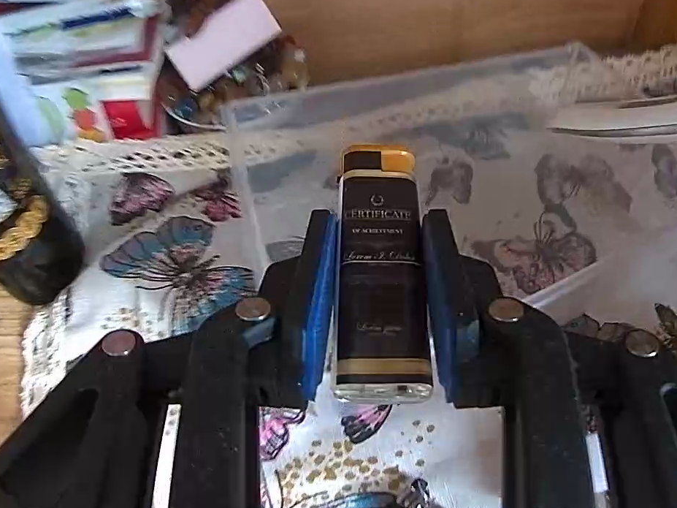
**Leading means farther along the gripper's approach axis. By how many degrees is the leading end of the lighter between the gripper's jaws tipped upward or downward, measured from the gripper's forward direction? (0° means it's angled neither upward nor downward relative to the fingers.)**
Upward by 23 degrees.

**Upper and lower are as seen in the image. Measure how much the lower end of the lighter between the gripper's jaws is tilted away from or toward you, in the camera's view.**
Toward me by 33 degrees.

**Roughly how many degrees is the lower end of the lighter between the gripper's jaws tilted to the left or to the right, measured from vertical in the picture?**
To the right by 1 degree.

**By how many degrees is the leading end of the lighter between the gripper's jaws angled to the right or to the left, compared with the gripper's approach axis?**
To the left by 1 degree.

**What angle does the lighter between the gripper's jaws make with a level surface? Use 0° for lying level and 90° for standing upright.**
0 degrees.

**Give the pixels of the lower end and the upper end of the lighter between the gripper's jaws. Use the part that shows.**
(381, 402) and (377, 144)

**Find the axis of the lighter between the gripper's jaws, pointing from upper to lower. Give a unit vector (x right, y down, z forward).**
x=-0.05, y=0.84, z=-0.54

